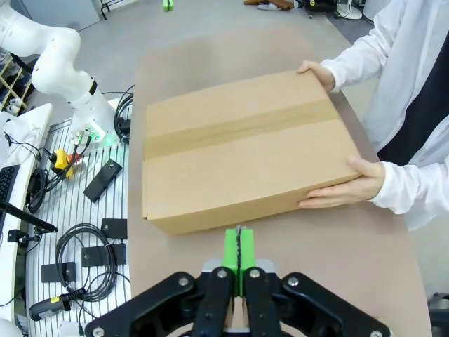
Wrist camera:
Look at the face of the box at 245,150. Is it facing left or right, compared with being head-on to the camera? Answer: left
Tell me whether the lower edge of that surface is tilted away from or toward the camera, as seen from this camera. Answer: toward
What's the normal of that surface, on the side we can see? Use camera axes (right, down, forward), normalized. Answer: (-0.21, -0.47, -0.86)
